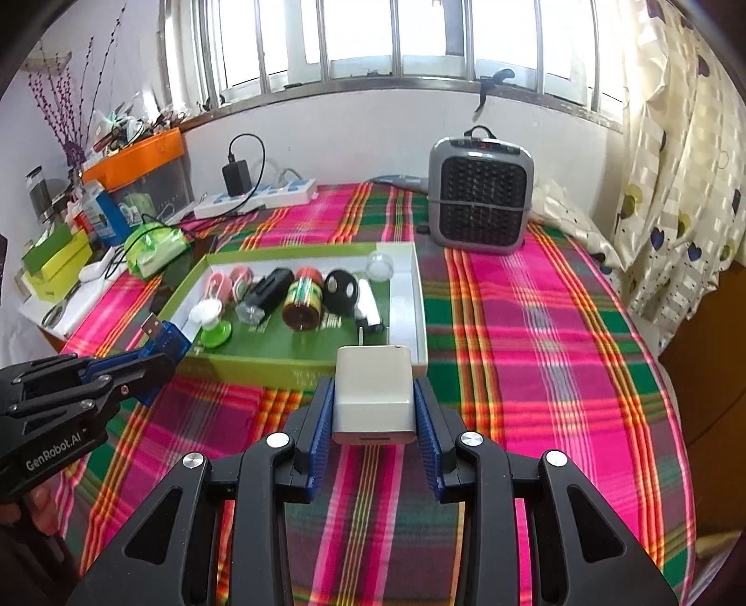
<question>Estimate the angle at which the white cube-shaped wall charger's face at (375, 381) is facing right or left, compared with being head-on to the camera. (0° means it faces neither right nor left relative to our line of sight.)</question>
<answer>0 degrees</answer>
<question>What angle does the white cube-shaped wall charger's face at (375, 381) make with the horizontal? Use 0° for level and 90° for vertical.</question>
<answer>4 degrees</answer>
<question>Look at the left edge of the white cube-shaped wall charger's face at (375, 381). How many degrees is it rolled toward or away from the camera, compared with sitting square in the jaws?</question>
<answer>1 degree away from the camera</answer>
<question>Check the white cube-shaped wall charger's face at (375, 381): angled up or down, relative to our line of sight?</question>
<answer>up</answer>
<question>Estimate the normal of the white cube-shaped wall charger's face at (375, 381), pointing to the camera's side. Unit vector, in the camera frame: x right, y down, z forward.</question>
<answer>x=-0.01, y=-0.71, z=-0.70</answer>
